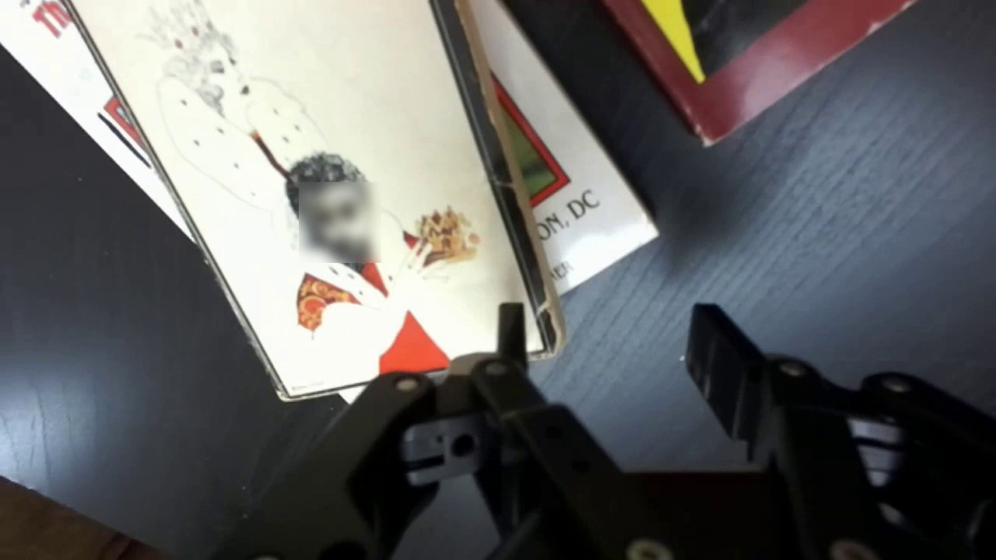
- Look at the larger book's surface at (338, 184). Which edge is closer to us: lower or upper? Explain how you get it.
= Normal (right, down, forward): (-0.10, 0.41, -0.91)
Result: Upper
